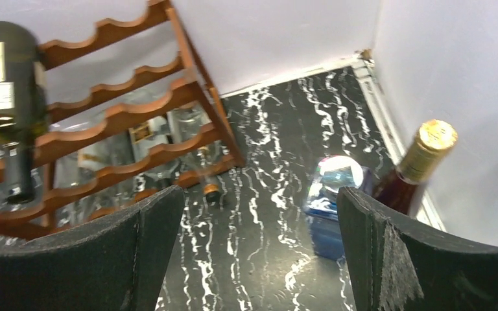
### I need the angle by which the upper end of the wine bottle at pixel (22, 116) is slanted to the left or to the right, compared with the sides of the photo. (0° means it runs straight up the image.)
4 degrees right

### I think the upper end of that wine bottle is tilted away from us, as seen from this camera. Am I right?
Yes

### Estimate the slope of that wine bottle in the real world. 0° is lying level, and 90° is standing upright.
7 degrees

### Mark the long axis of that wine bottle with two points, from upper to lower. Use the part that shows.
(28, 27) and (15, 203)

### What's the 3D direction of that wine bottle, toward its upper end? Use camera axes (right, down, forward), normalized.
(-0.21, -0.90, 0.38)

